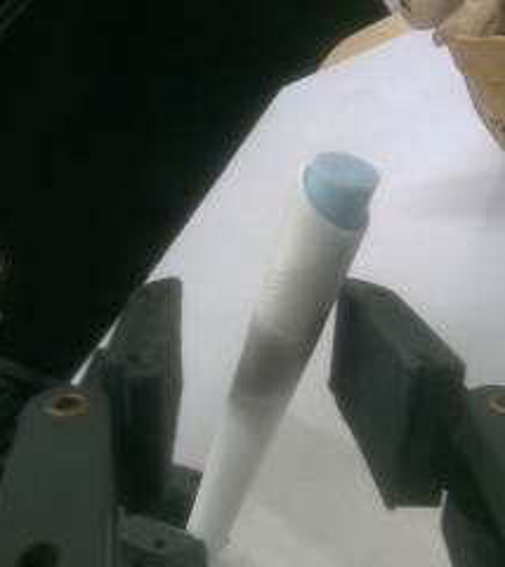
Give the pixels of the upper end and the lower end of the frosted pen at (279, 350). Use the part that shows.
(355, 157) and (198, 552)
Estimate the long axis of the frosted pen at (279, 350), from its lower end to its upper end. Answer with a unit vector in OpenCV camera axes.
[0.23, -0.76, -0.61]
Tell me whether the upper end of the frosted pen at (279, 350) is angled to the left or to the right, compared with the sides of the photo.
right
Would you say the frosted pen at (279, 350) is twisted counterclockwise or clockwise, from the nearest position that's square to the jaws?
CW
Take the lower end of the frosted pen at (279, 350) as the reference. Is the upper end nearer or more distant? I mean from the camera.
nearer
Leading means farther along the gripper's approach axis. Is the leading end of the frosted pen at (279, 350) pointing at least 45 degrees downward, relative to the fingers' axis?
yes
